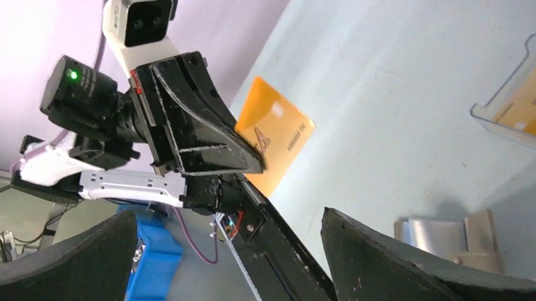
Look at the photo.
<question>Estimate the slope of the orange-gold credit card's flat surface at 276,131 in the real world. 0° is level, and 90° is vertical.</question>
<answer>39°.</answer>
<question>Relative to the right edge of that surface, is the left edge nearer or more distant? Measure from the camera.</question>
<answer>More distant.</answer>
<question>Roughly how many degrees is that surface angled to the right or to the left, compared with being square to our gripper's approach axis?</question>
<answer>Left by 42°.</answer>
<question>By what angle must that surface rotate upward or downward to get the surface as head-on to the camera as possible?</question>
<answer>Turn it up by 22°.</answer>
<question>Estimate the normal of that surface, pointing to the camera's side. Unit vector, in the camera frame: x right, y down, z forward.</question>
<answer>x=-0.57, y=0.35, z=-0.74</answer>
